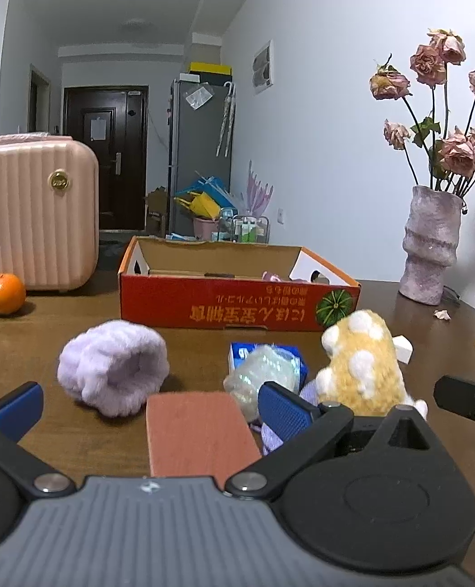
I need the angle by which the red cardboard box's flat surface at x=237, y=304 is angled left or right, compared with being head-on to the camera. 13 degrees right
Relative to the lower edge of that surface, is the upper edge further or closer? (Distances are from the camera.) closer
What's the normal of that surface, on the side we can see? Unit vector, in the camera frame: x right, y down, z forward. (0.20, 0.40, -0.89)
